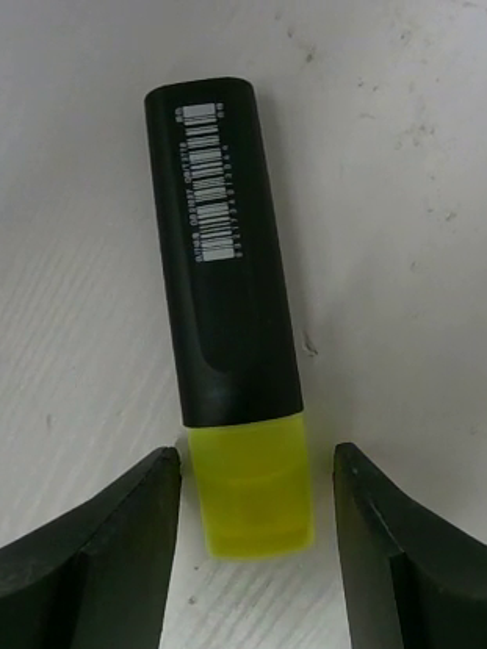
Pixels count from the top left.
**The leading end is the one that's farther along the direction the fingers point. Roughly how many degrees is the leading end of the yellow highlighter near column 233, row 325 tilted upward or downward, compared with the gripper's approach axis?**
Up by 42°.

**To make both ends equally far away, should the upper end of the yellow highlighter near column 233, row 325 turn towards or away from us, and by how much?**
Turn it towards us by 5°.

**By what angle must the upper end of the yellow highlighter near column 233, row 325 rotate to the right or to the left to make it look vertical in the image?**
Turn it right by 8°.

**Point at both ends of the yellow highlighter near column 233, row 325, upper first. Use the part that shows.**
column 199, row 80 and column 265, row 555

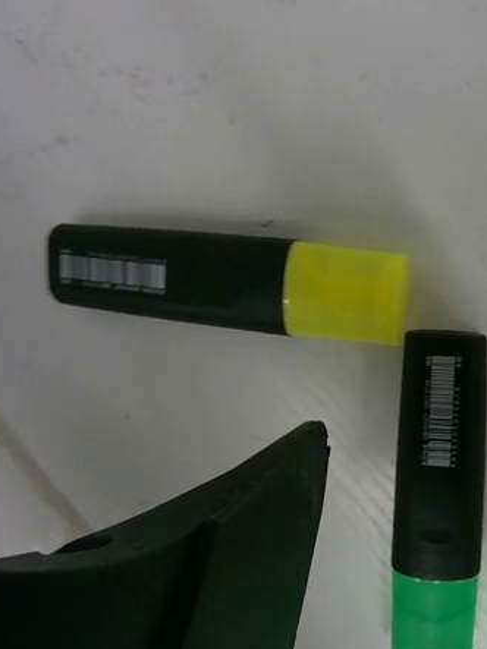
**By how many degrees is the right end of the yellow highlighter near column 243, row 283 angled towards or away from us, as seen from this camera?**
Towards by 27°.

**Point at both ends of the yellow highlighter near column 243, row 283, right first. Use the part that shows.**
column 406, row 307 and column 47, row 255

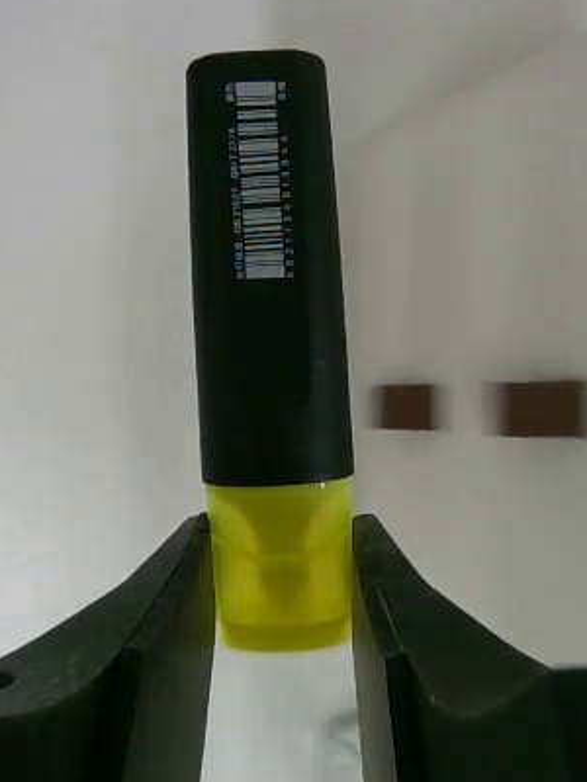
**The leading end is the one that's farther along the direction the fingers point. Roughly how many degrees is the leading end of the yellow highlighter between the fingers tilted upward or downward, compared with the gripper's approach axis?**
Up by 44°.

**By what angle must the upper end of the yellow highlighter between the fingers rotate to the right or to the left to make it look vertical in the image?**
Turn it right by 2°.

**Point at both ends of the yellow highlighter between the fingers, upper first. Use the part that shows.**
column 257, row 51 and column 281, row 651

